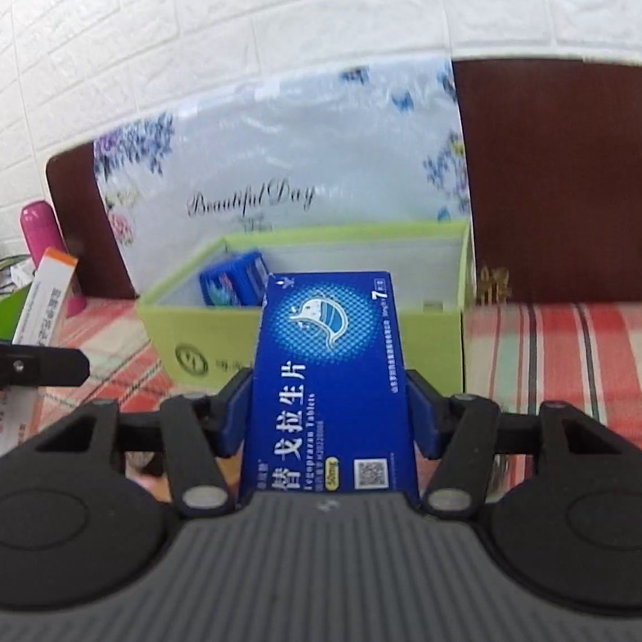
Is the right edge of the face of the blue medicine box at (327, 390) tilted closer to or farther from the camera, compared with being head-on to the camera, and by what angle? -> Closer by 5°
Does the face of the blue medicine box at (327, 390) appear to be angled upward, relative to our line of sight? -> Yes
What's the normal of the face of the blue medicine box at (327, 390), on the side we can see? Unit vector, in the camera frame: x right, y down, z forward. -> (-0.08, -0.68, -0.73)
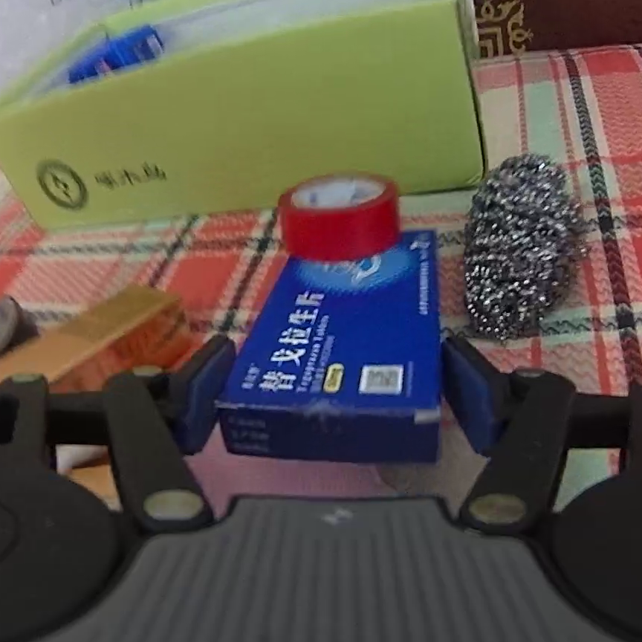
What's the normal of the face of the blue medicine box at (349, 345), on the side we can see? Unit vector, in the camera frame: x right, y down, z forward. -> (-0.08, -0.82, -0.57)
